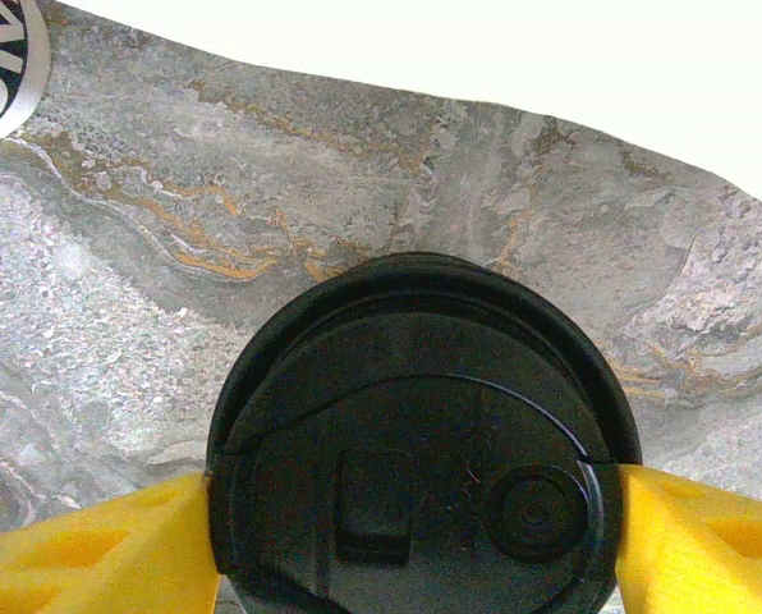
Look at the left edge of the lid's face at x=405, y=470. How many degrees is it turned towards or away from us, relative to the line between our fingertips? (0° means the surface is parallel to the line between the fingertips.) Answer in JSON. {"direction": "away", "degrees": 1}
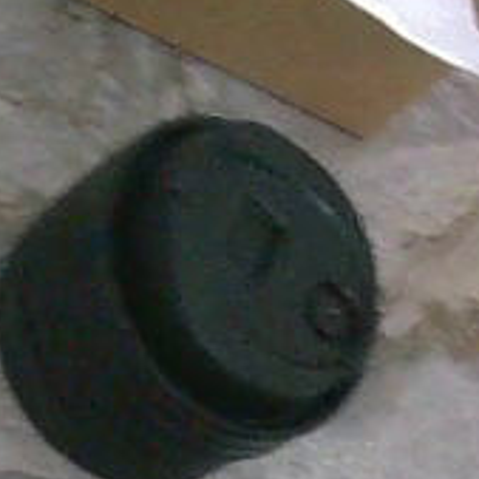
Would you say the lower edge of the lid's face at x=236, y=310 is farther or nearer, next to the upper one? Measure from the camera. nearer
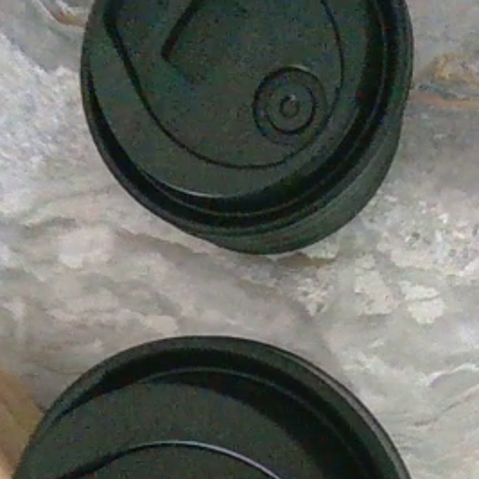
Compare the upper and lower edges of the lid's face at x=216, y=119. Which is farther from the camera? upper
